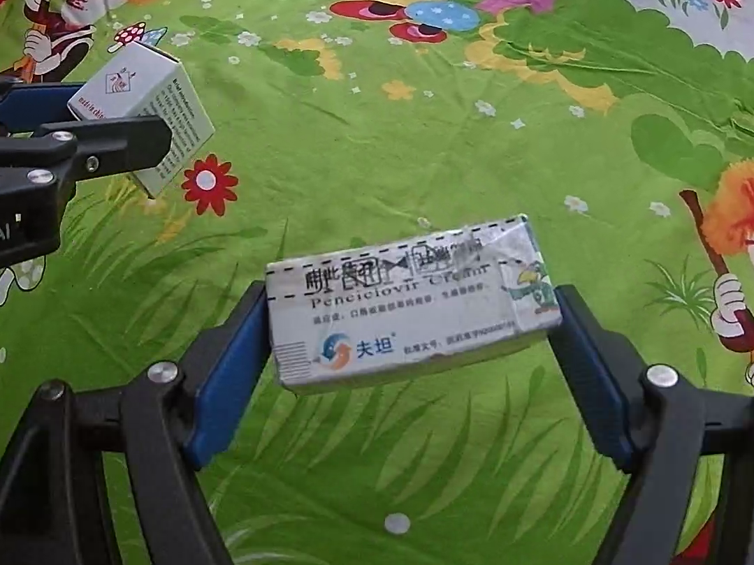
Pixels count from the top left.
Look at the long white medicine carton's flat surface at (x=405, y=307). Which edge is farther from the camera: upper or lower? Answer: the upper edge
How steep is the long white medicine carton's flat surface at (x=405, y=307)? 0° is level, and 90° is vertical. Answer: 2 degrees
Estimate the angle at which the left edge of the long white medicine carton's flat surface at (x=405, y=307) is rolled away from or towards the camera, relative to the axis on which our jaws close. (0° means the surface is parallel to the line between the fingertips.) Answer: towards the camera by 2 degrees
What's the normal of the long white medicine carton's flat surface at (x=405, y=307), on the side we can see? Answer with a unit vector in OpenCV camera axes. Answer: [-0.04, -0.31, -0.95]
